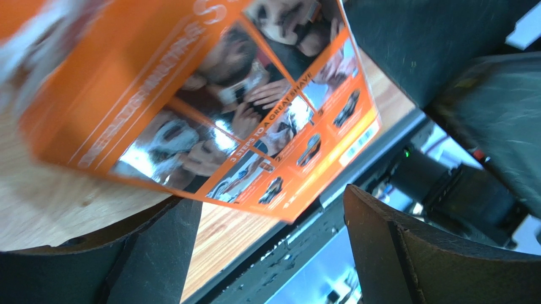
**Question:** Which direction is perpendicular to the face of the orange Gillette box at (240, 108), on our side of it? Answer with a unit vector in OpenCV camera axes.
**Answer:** x=0.56, y=0.60, z=-0.57

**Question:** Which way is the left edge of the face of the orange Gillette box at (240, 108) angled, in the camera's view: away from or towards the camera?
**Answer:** towards the camera

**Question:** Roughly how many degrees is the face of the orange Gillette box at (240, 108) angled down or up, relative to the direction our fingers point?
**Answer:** 3 degrees up

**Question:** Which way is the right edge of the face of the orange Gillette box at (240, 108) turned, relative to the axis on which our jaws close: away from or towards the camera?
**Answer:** away from the camera

